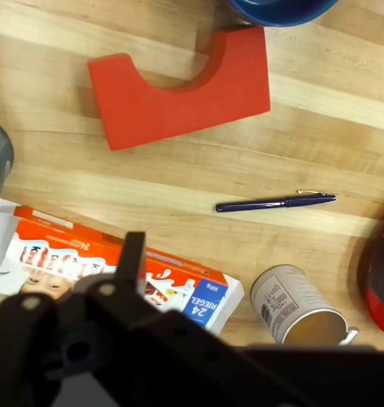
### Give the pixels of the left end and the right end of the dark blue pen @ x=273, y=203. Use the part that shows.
x=215, y=208 and x=335, y=197

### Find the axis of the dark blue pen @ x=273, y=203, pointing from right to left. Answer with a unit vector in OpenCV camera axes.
x=-0.96, y=0.09, z=-0.27

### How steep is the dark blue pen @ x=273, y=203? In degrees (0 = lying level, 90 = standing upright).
1°

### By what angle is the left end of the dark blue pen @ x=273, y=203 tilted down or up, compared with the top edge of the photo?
6° down

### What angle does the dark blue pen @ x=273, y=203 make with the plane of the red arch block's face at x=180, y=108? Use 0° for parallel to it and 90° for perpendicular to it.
2°

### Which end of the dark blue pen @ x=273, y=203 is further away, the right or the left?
right

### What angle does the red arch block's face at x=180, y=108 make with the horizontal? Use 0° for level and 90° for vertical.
2°

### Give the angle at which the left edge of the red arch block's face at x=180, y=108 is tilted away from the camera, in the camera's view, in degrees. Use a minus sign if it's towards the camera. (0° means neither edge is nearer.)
-13

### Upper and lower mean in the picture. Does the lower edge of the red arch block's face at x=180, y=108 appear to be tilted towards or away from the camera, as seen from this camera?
away

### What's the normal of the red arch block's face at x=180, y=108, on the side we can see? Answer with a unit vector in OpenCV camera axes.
x=0.25, y=0.36, z=-0.90

